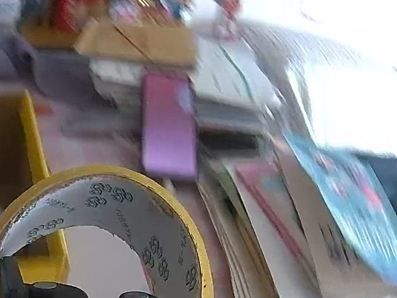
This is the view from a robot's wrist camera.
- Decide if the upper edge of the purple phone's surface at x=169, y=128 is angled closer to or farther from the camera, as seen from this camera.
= farther from the camera
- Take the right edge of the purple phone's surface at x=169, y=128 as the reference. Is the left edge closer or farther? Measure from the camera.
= closer
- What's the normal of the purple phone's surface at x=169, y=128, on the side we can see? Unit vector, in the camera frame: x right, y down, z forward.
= x=0.31, y=-0.47, z=-0.83
